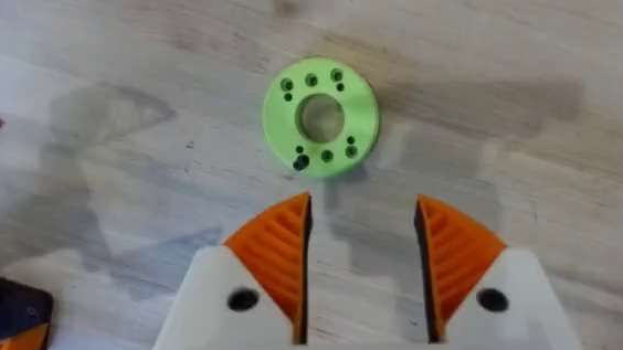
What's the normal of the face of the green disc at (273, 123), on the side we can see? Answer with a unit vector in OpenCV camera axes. (-0.18, 0.16, -0.97)
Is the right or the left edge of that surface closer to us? Right
